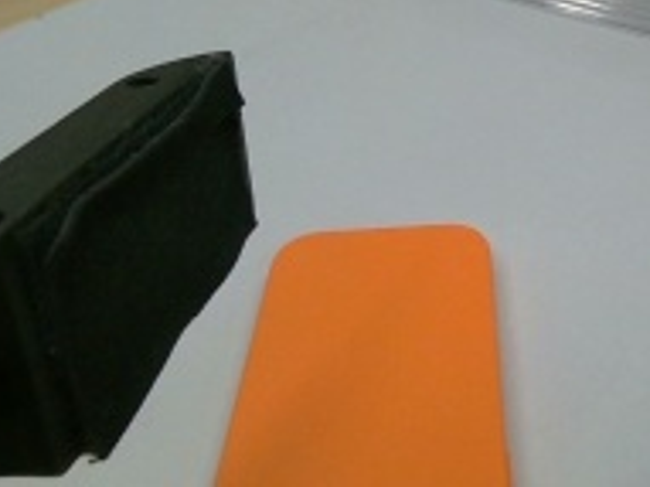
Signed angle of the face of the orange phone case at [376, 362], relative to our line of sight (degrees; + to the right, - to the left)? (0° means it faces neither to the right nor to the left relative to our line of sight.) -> -9
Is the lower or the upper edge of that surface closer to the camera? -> The lower edge
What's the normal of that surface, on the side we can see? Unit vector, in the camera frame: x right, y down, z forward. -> x=-0.15, y=-0.72, z=-0.68
